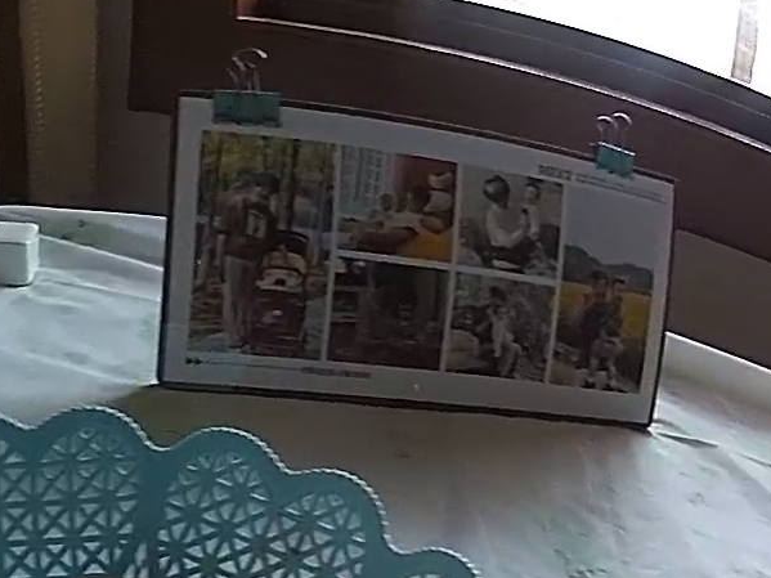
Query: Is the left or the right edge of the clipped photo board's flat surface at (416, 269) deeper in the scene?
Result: right
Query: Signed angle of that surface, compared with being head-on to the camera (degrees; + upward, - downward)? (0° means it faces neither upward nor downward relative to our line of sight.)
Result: -2
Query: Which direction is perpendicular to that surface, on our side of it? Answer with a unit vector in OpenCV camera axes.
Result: x=0.32, y=0.06, z=-0.95
